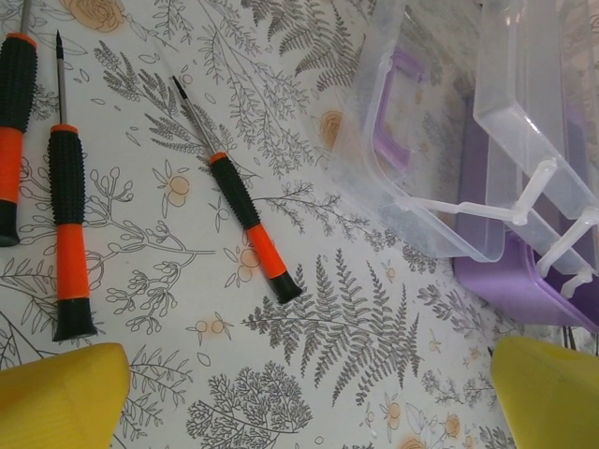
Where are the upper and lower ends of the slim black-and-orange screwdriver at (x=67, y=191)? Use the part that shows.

(x=59, y=33) and (x=75, y=338)

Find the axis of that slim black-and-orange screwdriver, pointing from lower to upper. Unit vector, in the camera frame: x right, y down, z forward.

(-0.18, -0.96, 0.20)

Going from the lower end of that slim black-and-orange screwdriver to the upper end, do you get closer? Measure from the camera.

No.

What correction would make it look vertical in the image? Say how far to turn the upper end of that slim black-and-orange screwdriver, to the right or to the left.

Turn it 3 degrees right.

